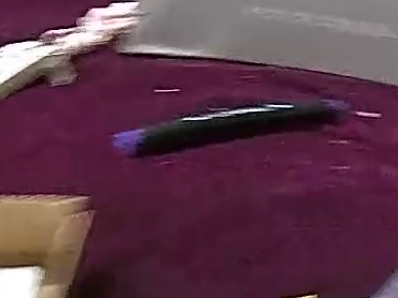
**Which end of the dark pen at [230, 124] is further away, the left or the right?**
Right

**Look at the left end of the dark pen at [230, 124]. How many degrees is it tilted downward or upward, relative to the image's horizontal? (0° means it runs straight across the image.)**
Down by 10 degrees

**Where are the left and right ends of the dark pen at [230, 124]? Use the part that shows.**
[114, 149] and [348, 109]

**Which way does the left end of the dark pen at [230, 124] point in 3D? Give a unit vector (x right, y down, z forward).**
[-0.91, 0.12, -0.39]

